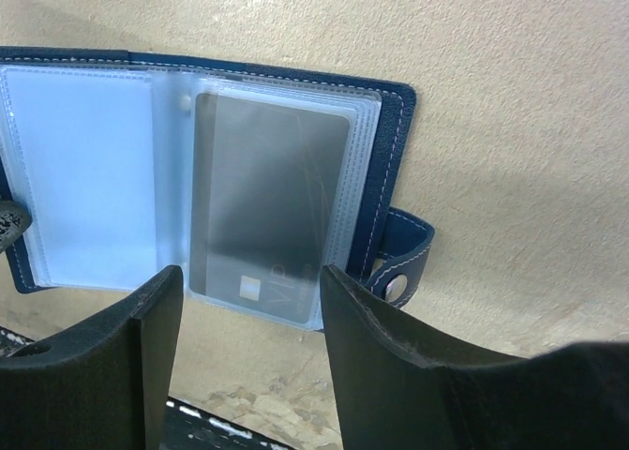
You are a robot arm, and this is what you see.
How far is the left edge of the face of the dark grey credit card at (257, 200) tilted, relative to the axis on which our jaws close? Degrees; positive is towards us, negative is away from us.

-15

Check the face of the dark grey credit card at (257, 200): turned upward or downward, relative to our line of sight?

down

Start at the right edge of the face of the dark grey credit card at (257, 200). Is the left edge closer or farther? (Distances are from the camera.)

farther

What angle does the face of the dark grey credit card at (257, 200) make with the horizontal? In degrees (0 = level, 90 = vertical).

3°

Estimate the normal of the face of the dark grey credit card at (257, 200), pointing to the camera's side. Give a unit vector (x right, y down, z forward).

x=-0.12, y=0.41, z=-0.91

